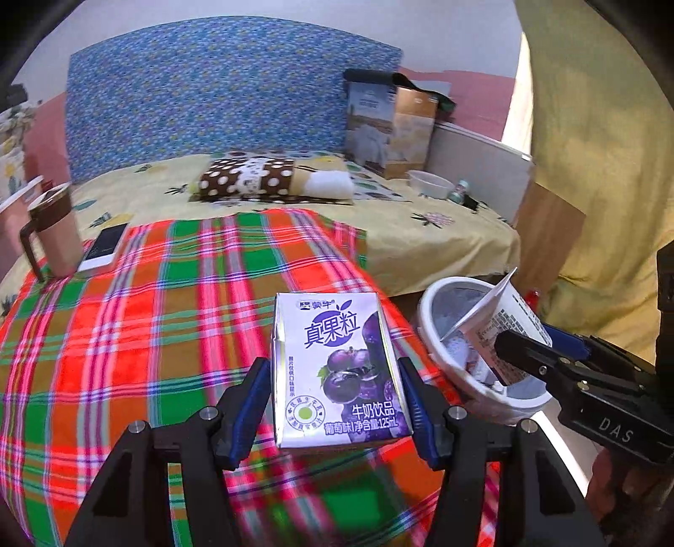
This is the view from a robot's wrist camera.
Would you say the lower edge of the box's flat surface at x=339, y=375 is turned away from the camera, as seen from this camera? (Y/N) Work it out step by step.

Normal (right, down, forward): (0.09, -0.72, -0.69)
Result: N

